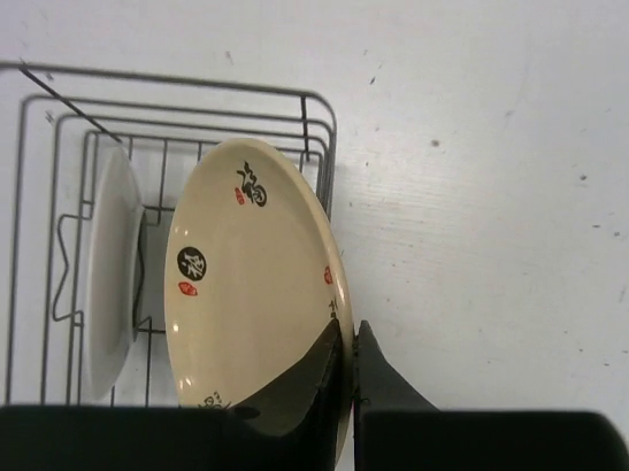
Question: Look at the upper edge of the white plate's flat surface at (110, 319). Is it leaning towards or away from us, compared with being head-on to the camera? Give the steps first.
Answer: Normal (right, down, forward): [0.98, 0.19, -0.04]
Result: towards

